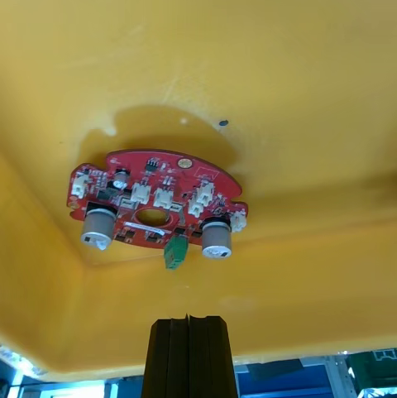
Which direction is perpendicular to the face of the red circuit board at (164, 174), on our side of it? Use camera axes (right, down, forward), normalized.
(-0.01, 0.81, -0.59)
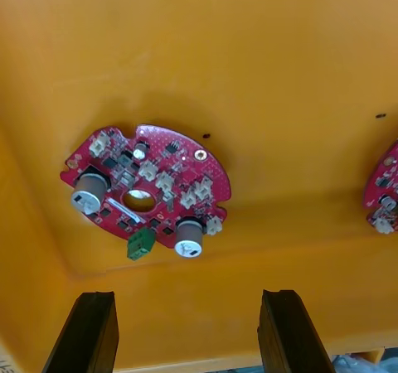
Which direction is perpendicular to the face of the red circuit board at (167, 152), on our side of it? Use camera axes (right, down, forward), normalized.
(-0.04, 0.68, -0.73)
